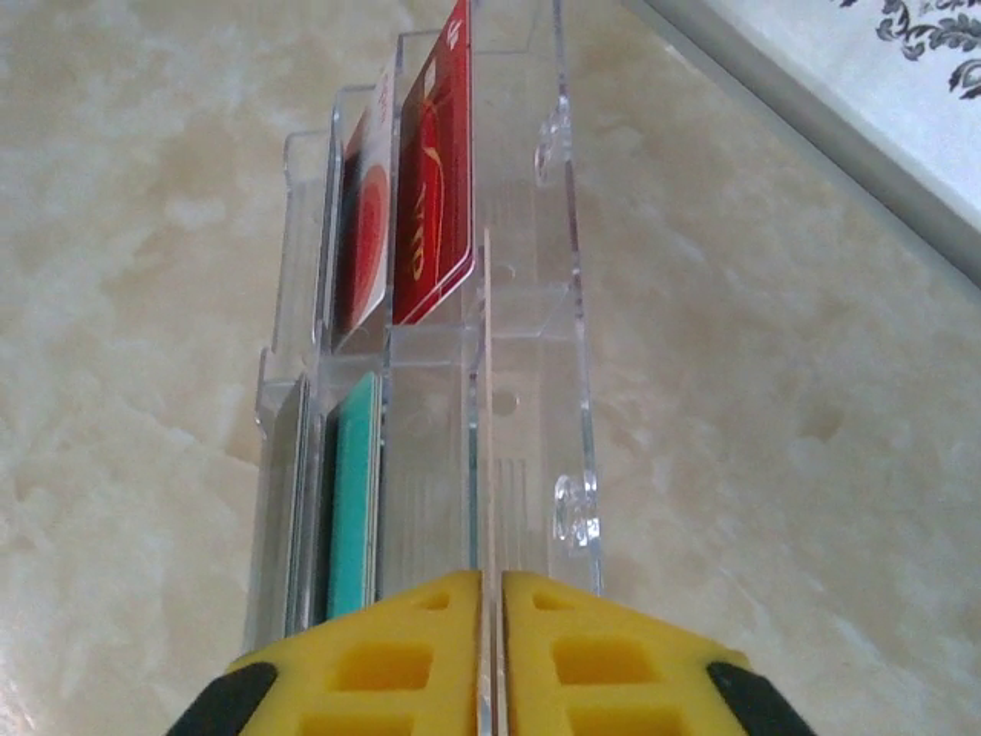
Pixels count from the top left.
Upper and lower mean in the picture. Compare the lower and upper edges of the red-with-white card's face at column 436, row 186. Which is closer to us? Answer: lower
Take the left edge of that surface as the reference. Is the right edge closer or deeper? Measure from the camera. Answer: closer
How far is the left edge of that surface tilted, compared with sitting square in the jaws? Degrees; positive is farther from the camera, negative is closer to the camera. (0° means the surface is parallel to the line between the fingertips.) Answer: 60
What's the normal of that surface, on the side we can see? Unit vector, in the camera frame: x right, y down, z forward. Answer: x=-0.87, y=-0.15, z=-0.47
